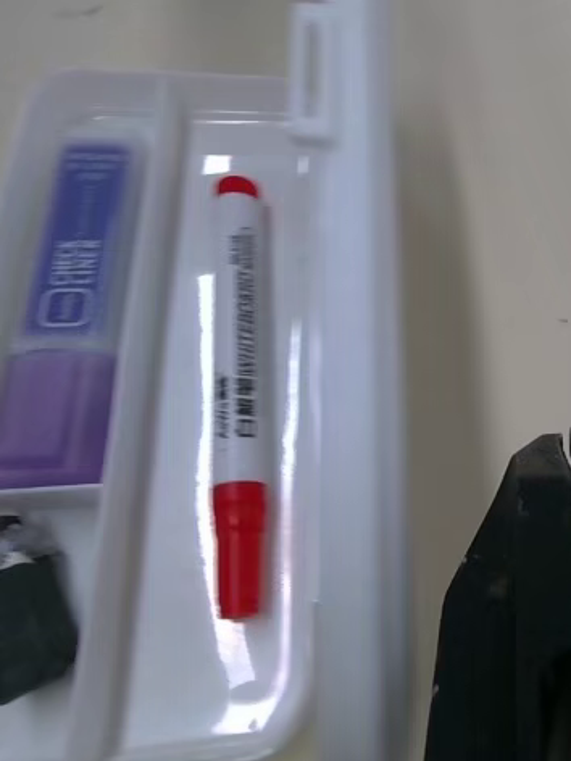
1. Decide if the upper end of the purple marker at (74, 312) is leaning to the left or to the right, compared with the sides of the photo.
To the right.
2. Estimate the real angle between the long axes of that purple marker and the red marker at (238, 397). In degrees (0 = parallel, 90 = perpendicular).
3°.
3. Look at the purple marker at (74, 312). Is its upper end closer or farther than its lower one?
Farther.
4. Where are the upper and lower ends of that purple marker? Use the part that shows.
(103, 136) and (46, 488)
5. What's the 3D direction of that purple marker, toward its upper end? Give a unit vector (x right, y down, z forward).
[0.01, -0.91, 0.42]
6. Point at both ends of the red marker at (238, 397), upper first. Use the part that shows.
(238, 177) and (240, 619)
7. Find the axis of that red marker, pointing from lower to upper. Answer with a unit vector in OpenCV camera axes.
[-0.03, -0.92, 0.38]
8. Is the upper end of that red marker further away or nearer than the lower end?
Further away.
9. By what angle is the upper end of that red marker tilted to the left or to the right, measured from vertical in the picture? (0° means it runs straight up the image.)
0°.
